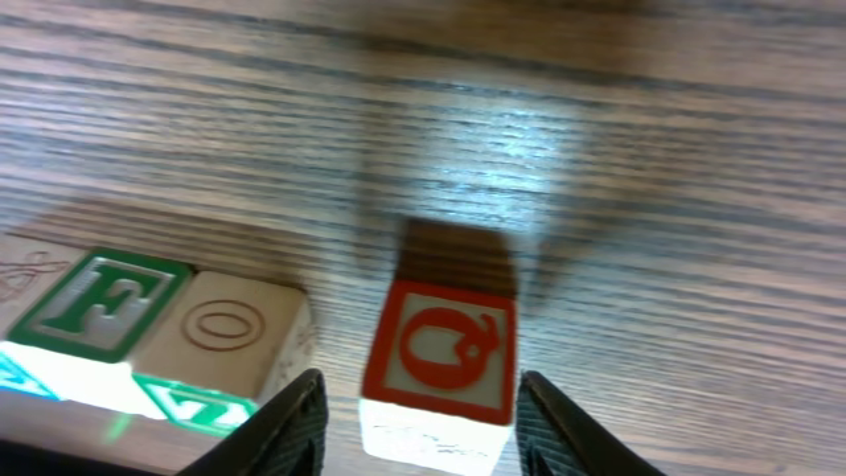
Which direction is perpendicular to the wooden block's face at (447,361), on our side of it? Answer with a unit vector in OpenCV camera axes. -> x=0.06, y=-0.65, z=-0.76
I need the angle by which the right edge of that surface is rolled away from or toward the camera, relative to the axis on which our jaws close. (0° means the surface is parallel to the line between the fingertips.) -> away from the camera by 3 degrees
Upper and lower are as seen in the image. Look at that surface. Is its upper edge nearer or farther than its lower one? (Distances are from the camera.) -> farther
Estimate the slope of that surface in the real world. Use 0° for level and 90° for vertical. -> 86 degrees
